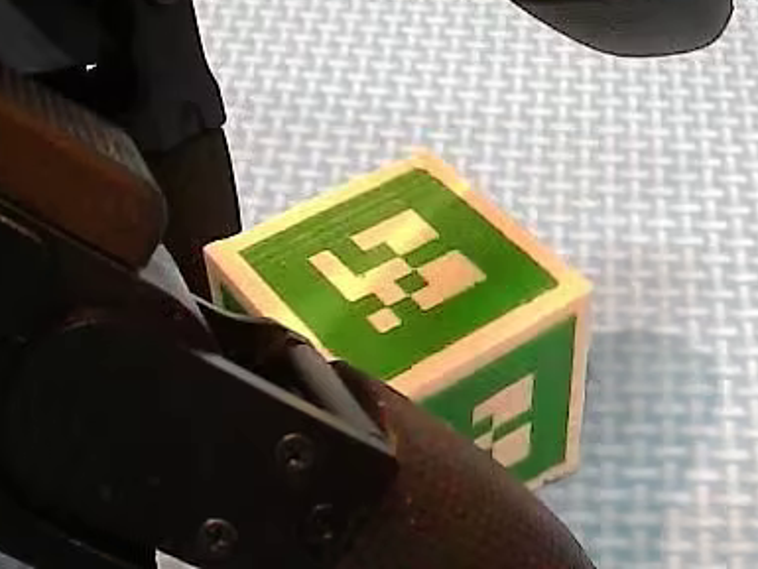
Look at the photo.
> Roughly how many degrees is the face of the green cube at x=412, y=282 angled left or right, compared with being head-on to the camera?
0 degrees
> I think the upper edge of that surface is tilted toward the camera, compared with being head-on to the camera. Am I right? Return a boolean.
False
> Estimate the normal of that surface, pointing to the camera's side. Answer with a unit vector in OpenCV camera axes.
[-0.01, -0.77, -0.64]
